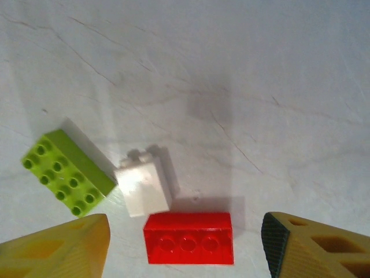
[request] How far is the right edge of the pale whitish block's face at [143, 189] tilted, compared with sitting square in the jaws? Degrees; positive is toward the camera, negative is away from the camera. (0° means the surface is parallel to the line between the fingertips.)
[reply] 6
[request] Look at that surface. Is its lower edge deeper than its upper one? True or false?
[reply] True.
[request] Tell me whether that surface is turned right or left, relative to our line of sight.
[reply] Left.
